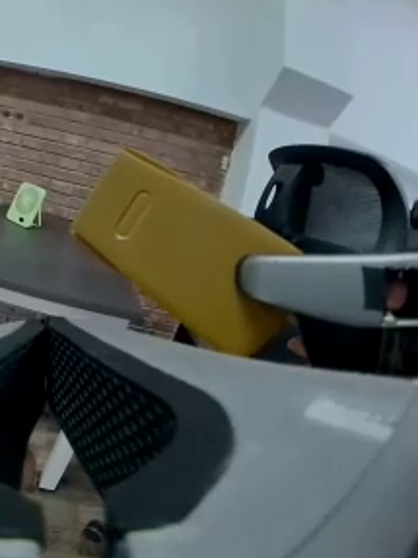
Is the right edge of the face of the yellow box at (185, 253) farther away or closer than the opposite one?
Closer

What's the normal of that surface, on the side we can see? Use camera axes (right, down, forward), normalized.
(-0.08, 0.11, -0.99)

